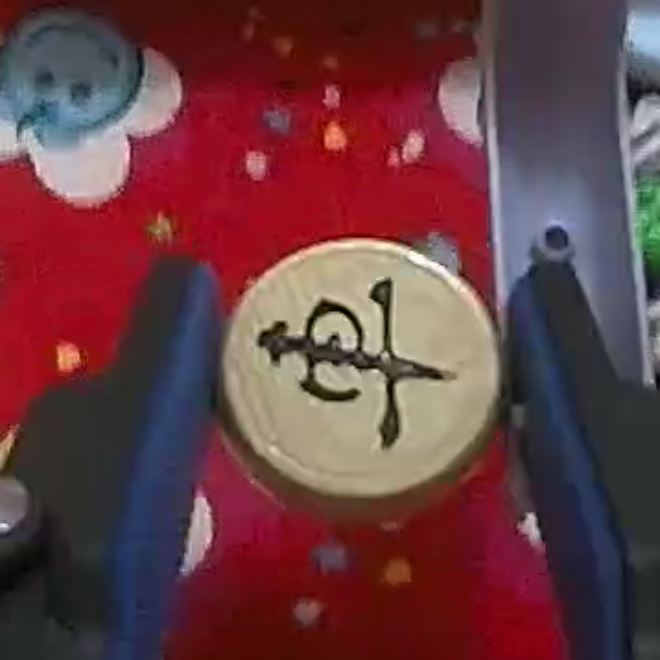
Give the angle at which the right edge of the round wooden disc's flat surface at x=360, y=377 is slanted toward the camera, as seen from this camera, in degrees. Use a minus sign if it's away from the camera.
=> 2
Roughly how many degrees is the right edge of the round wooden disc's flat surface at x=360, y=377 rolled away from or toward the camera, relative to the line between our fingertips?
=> Toward by 3°.
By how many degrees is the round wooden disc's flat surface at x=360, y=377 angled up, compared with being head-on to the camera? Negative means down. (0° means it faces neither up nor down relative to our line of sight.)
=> 15
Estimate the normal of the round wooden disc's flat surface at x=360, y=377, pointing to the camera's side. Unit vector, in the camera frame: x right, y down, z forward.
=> x=-0.05, y=-0.30, z=-0.95
